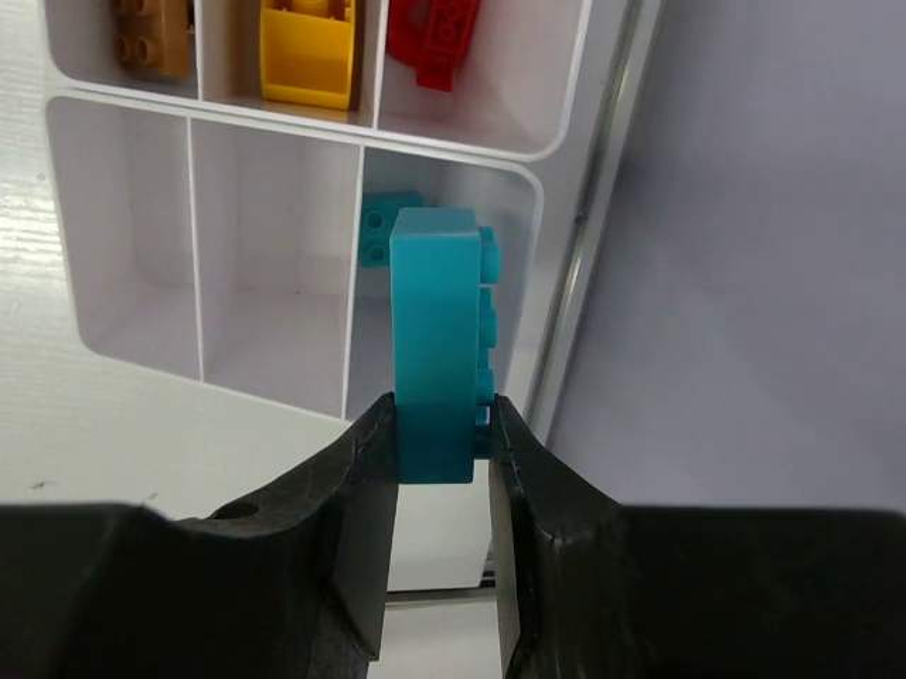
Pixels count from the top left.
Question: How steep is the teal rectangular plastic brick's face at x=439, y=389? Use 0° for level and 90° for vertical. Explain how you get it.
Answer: Normal (right, down, forward): (-0.03, 0.38, -0.93)
Up: (0.16, 0.42, -0.89)
Result: 11 degrees

